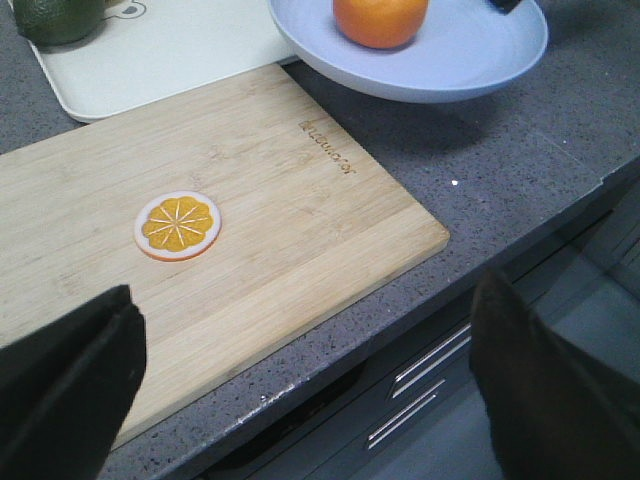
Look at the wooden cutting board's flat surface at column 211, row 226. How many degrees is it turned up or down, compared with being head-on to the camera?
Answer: 37 deg up
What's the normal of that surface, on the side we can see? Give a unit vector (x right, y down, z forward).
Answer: x=0.05, y=-0.58, z=-0.81
